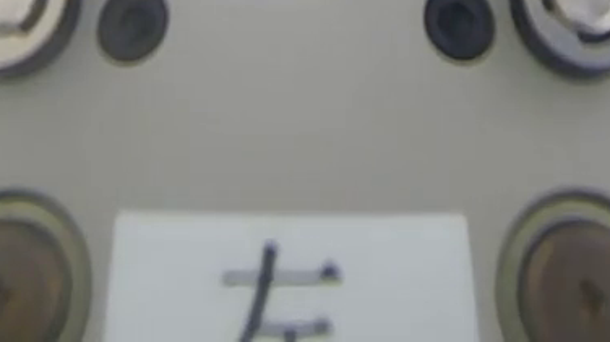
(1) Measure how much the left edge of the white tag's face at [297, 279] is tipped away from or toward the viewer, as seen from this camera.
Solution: 2° away from the viewer
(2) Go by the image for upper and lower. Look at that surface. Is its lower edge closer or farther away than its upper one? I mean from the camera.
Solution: closer
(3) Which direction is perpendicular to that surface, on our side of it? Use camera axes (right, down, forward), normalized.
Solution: [-0.03, -0.23, -0.97]
